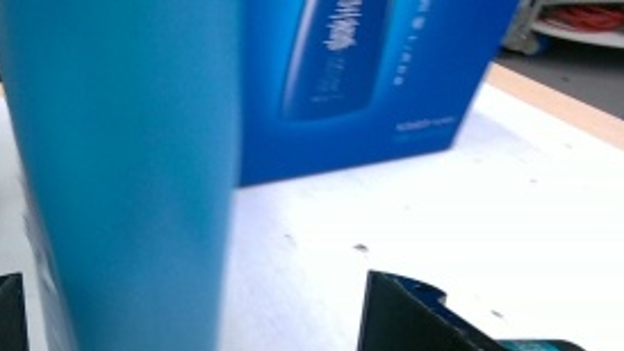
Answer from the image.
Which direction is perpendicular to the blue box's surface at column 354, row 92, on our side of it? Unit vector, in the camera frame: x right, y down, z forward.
(0.49, 0.52, -0.70)
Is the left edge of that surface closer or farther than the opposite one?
closer
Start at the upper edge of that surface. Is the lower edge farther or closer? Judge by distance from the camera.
farther
